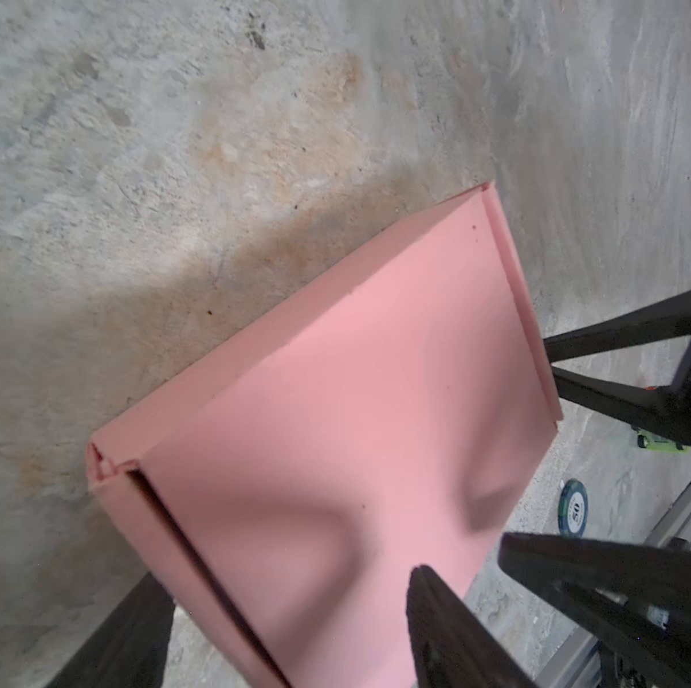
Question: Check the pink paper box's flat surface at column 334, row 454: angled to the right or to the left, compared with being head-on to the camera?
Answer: right

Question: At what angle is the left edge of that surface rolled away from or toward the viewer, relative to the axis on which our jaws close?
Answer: 32 deg toward

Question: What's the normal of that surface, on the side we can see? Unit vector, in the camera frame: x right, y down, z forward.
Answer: x=0.65, y=-0.08, z=-0.76

